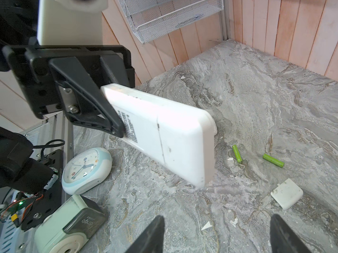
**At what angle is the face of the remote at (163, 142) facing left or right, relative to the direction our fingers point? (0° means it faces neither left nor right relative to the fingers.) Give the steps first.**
Normal (right, down, forward): (-0.74, 0.39, -0.55)
Fingers: (0.25, -0.42, 0.87)
Result: Left by 35 degrees.

